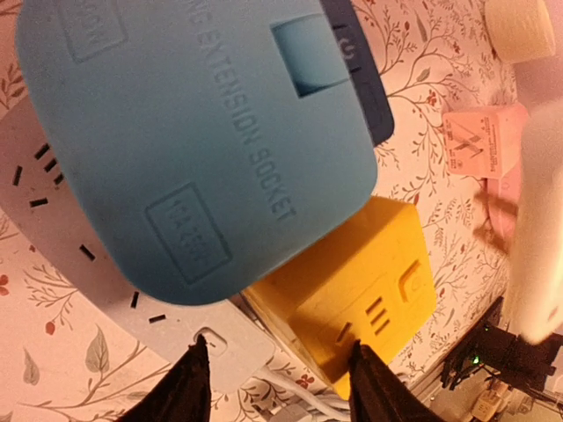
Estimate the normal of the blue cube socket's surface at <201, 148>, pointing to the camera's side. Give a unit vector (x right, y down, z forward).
x=0.46, y=0.15, z=-0.87
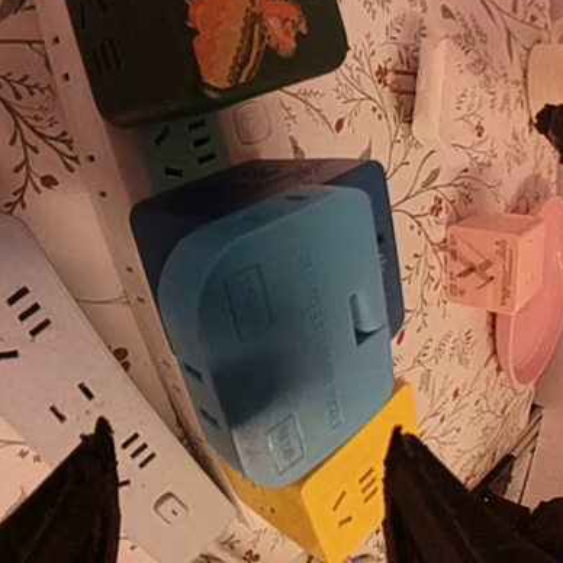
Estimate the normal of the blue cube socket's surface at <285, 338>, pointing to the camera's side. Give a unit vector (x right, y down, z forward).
x=0.63, y=0.19, z=-0.75
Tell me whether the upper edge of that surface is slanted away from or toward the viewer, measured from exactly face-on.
Toward.
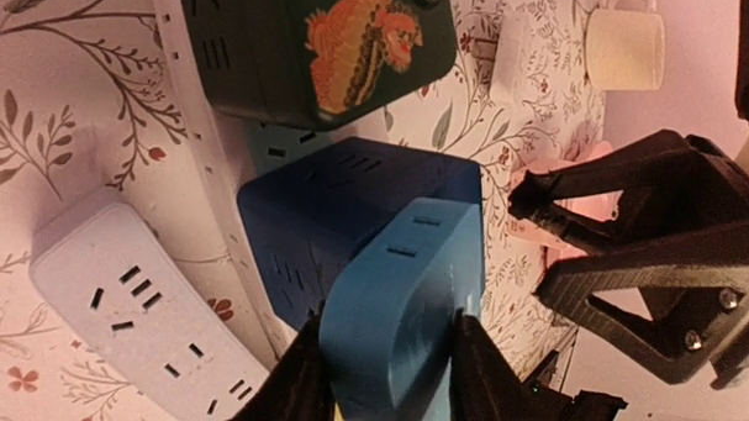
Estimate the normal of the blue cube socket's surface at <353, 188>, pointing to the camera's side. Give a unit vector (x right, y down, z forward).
x=-0.15, y=-0.84, z=-0.52
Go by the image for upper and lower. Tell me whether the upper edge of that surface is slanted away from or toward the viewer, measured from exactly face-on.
Away.
